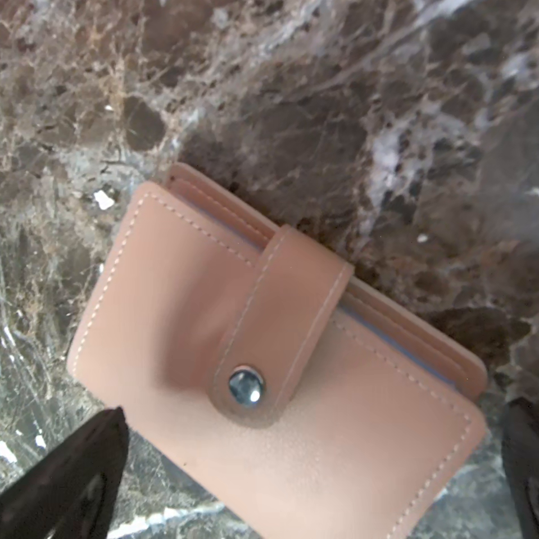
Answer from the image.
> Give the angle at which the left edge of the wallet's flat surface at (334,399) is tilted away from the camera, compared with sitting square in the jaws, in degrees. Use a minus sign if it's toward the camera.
16
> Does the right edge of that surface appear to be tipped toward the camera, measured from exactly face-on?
Yep
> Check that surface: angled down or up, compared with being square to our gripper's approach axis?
Up
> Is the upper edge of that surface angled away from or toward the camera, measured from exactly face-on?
Toward
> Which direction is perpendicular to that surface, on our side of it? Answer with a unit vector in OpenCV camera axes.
[-0.37, 0.27, -0.89]
